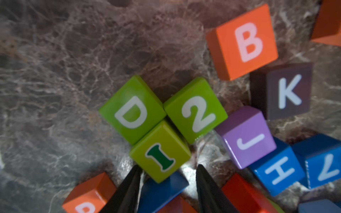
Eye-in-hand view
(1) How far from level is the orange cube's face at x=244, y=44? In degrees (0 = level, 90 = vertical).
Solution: 0°.
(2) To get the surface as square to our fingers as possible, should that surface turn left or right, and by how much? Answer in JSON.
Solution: {"turn": "left", "degrees": 3}
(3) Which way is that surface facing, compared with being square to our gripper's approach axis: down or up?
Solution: Up.
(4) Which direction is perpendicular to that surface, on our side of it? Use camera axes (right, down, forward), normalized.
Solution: x=0.07, y=0.25, z=-0.97
